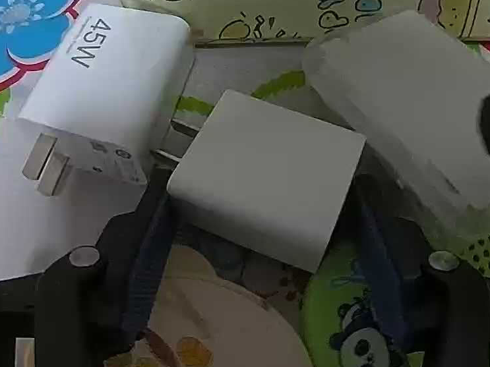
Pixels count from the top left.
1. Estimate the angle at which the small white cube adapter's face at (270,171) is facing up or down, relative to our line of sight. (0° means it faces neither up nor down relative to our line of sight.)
29 degrees up
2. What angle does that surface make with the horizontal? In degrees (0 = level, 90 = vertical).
6 degrees
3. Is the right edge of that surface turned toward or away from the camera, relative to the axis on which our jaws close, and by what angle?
1 degree toward the camera
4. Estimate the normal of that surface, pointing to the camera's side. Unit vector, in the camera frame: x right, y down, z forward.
(-0.03, -0.46, -0.89)
